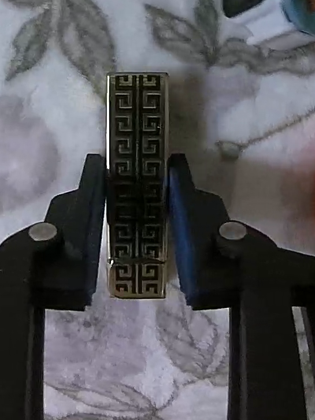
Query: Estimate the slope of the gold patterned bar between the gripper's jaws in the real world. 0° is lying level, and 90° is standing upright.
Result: 1 degree.
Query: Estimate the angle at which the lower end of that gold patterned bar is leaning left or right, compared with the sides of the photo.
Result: 1 degree left.
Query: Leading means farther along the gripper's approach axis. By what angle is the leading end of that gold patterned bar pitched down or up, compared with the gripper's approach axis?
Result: 69 degrees up.
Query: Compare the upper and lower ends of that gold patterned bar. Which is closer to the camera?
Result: The upper end.
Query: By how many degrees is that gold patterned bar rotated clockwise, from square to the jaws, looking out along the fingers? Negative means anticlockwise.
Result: 1
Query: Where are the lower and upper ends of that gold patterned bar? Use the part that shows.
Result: (135,298) and (139,72)
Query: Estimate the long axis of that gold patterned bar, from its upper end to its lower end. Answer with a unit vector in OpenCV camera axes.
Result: (-0.02, 0.96, 0.28)
